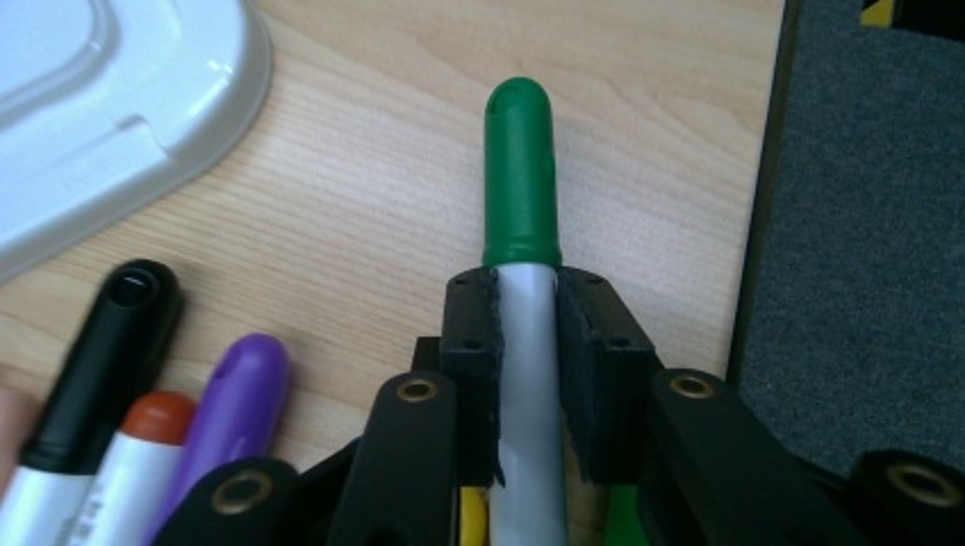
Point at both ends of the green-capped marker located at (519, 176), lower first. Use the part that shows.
(520, 268) and (519, 78)
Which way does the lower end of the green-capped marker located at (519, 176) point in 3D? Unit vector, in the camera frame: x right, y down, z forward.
[-0.01, 0.98, -0.19]
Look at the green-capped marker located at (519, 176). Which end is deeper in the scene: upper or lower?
upper
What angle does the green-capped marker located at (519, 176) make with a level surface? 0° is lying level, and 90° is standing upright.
5°
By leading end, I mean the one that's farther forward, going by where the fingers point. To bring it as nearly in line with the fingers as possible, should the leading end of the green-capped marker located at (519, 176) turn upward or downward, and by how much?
turn it down by 61°
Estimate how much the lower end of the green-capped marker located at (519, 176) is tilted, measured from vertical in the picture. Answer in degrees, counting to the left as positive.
0
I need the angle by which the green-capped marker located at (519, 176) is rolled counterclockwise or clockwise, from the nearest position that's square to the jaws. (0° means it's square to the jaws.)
0°
